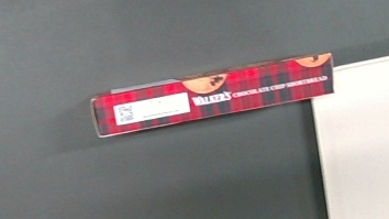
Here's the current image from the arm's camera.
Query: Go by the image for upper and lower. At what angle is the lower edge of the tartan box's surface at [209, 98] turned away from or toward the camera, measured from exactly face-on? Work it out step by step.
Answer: Normal (right, down, forward): [0.21, 0.10, -0.97]
Result: away by 4 degrees
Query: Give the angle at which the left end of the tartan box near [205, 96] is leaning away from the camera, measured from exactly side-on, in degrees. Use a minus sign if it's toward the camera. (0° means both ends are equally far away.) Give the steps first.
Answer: Ends: left [93, 117]; right [334, 72]
Axis, right to left (right, down, forward): [-0.96, 0.18, -0.19]
Result: -14
